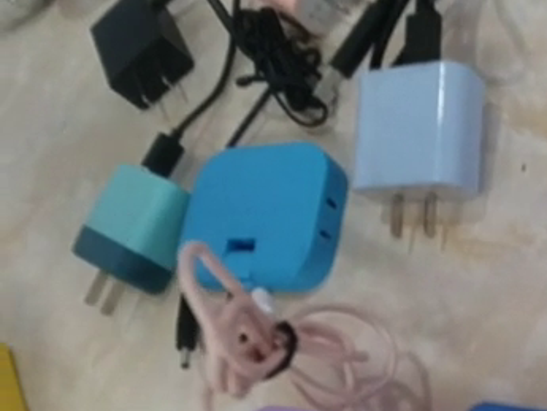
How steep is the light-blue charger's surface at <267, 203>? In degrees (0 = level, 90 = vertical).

1°.

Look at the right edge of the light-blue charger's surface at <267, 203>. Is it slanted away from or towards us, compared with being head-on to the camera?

Towards us.

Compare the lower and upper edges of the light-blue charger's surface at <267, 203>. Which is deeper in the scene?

The upper edge.

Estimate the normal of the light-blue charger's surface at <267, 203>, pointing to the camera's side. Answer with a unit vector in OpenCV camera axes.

(-0.57, -0.38, -0.73)

